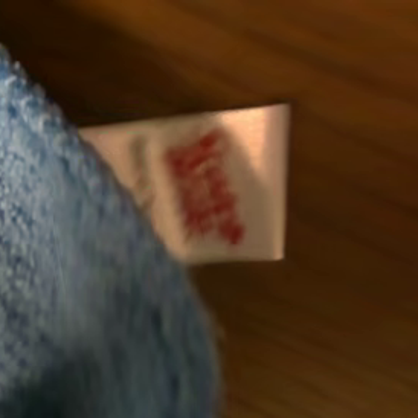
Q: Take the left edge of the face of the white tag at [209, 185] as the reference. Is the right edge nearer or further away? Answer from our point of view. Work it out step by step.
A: Normal (right, down, forward): x=0.22, y=0.23, z=-0.95
Result: further away
